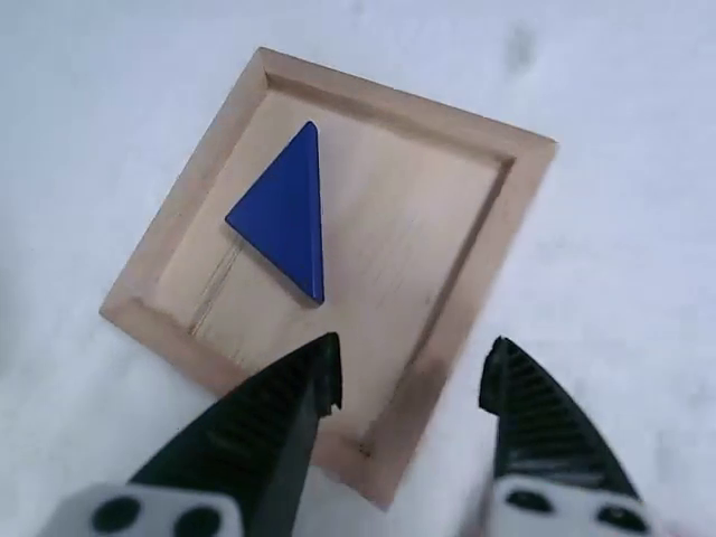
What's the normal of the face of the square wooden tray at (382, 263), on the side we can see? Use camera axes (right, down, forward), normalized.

[-0.24, -0.31, -0.92]

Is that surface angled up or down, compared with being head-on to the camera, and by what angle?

19 degrees up

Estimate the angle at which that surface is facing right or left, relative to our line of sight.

12 degrees left

